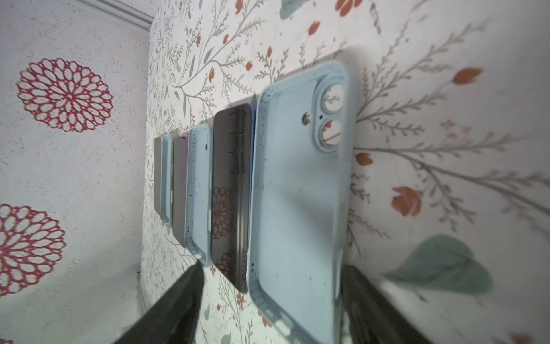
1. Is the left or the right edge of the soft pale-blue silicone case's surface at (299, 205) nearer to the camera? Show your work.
Normal (right, down, forward): [-0.74, -0.01, -0.67]
Result: The right edge
